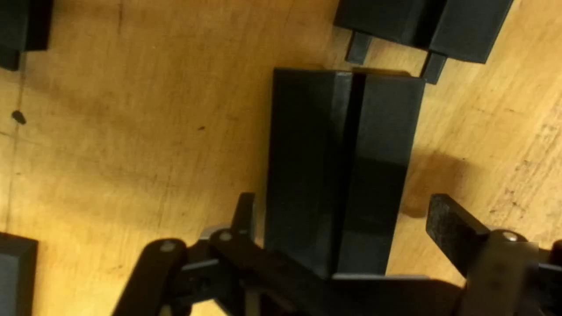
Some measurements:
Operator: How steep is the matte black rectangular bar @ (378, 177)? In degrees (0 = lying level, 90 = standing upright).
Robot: 1°
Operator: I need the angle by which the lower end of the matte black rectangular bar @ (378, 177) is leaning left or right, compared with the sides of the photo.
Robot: Left by 11°
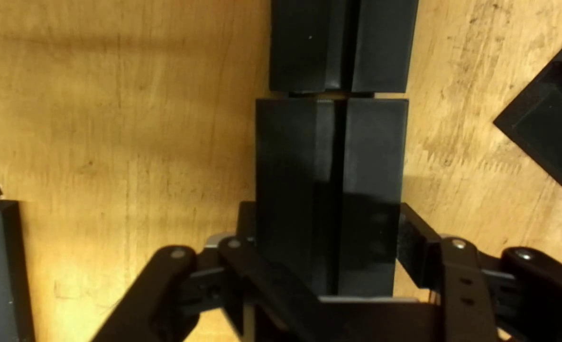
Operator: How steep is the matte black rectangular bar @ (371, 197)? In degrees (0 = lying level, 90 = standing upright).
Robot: 5°
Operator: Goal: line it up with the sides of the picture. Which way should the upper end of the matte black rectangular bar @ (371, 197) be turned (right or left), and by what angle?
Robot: Turn it left by 4°
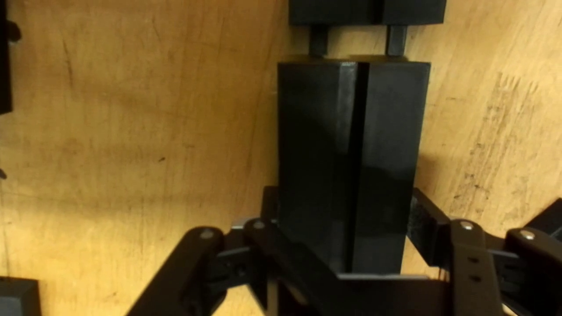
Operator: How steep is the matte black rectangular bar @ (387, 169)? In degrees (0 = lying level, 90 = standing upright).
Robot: 1°
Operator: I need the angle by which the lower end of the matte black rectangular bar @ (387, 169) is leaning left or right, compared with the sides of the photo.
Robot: Left by 5°
